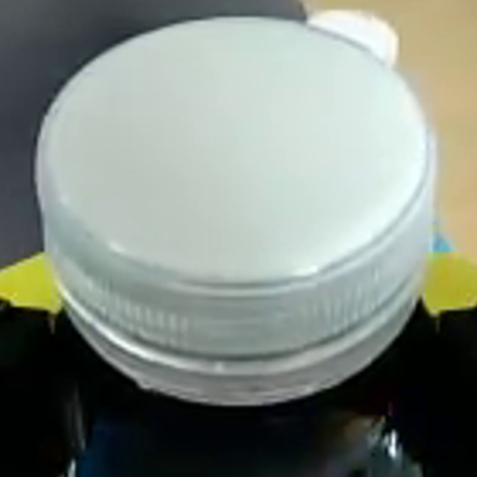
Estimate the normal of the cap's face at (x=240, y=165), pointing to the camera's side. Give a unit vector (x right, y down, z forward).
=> (-0.04, -0.52, -0.85)
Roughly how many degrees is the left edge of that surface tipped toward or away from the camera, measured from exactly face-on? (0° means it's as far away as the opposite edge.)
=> Away by 3°
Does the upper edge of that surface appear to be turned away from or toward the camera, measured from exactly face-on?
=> Away
